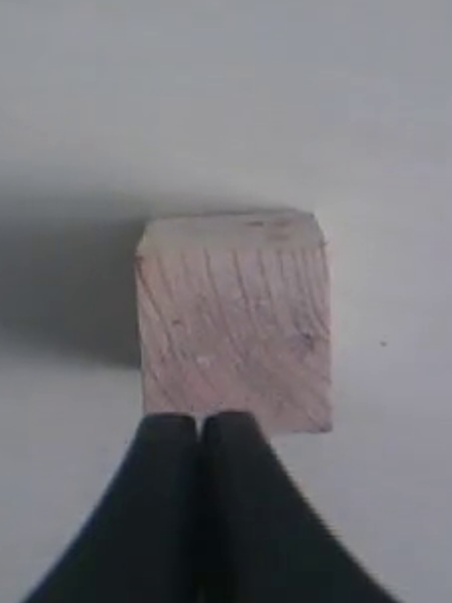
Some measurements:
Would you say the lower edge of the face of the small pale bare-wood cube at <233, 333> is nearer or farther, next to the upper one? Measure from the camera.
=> farther
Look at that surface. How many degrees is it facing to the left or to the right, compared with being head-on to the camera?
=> right by 1°
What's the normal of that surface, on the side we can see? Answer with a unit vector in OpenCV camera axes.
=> [0.01, 0.24, -0.97]
